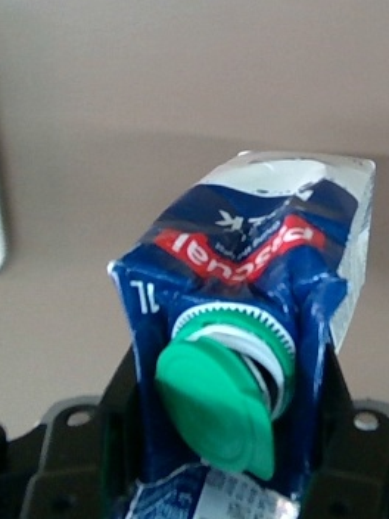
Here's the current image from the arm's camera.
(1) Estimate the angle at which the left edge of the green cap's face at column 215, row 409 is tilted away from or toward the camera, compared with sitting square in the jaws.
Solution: 25 degrees away from the camera
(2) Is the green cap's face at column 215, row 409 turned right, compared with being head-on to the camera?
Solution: no
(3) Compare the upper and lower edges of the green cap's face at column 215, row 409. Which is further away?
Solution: the lower edge
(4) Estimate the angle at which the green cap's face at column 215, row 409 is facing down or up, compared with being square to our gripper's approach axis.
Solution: 11 degrees down
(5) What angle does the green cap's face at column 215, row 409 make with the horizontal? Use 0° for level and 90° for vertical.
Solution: 18 degrees
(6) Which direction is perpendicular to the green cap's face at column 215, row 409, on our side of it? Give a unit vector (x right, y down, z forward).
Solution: (-0.53, 0.40, -0.74)
